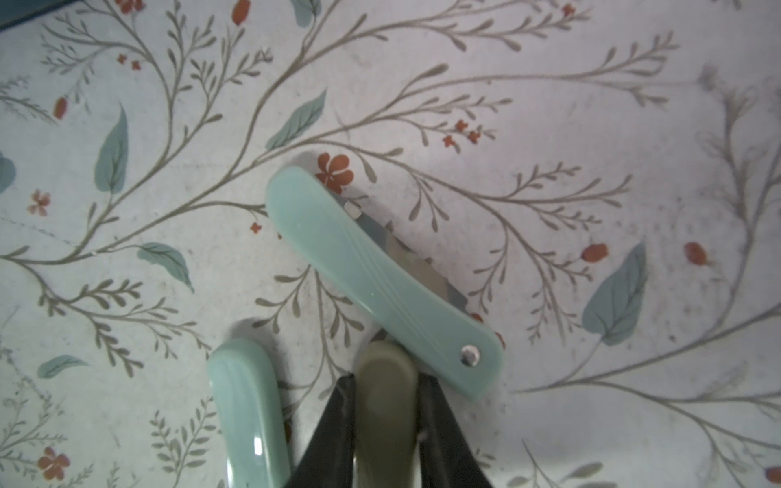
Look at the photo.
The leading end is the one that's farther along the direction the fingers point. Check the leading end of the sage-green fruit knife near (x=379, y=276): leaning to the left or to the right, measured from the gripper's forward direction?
left
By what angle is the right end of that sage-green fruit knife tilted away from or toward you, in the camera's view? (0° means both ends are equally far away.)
toward by 2 deg
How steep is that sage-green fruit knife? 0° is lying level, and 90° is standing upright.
1 deg
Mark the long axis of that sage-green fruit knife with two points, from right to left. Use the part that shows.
(x=495, y=378) and (x=270, y=179)
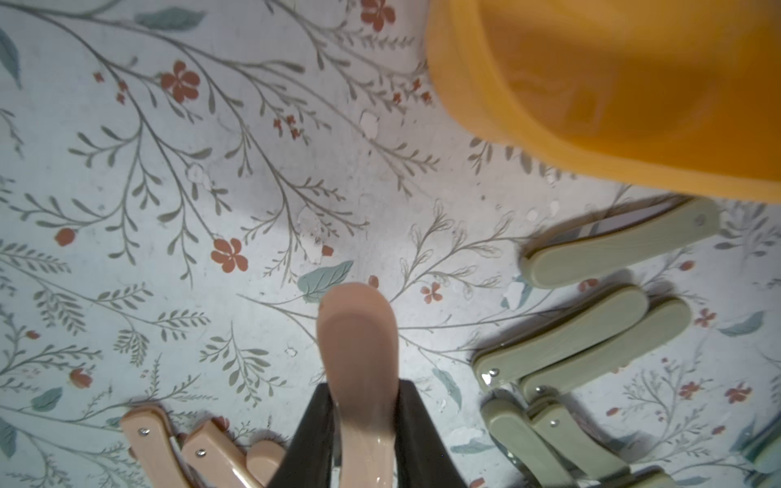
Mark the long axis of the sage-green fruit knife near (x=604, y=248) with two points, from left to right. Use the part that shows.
(x=523, y=277) and (x=719, y=208)
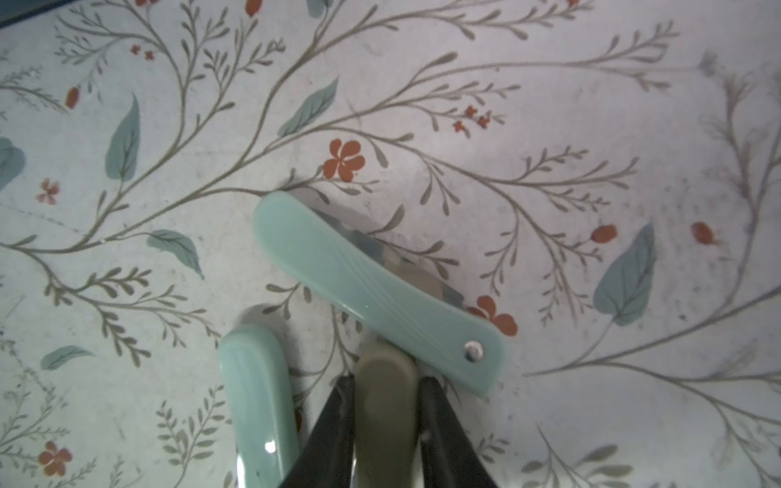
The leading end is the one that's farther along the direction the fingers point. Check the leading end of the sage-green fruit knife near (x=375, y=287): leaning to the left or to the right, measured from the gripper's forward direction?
left
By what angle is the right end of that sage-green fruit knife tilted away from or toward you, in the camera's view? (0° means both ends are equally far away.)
toward by 4 deg
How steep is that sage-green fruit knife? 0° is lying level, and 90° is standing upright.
2 deg
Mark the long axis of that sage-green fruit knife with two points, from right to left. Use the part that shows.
(x=501, y=371) and (x=257, y=207)
